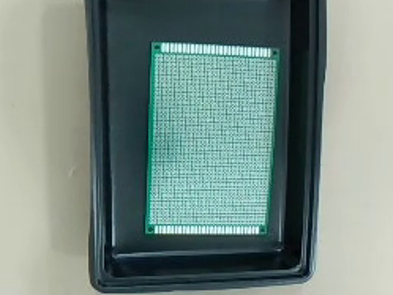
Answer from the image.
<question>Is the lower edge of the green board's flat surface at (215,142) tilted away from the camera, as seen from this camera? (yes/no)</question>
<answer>yes</answer>
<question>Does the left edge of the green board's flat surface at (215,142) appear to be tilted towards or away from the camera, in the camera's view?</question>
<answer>towards</answer>
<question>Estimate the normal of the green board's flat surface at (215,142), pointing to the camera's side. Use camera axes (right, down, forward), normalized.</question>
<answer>(0.16, 0.16, -0.97)</answer>
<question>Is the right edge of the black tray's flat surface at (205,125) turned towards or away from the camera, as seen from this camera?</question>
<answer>away</answer>
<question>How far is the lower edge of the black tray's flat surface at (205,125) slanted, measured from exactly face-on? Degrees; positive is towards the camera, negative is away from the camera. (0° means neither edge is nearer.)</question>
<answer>-7</answer>
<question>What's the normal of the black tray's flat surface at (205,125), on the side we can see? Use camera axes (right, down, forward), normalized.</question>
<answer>(0.17, 0.16, -0.97)</answer>
